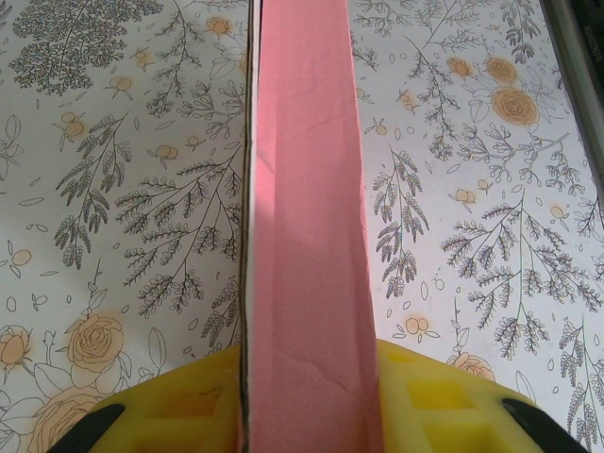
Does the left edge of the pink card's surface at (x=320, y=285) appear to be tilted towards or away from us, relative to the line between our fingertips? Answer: towards us
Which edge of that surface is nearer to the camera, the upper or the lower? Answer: the lower edge
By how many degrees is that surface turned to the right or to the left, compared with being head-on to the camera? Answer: 12 degrees to the right
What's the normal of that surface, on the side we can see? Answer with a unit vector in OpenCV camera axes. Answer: x=0.15, y=-0.37, z=-0.92
